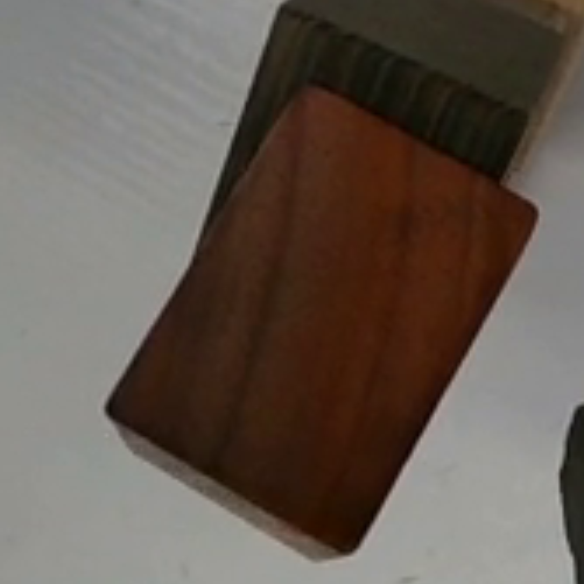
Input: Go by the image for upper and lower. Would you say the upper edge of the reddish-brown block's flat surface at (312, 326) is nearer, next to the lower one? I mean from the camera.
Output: no
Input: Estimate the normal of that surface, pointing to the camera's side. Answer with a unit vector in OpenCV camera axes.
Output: (0.01, -0.21, -0.98)
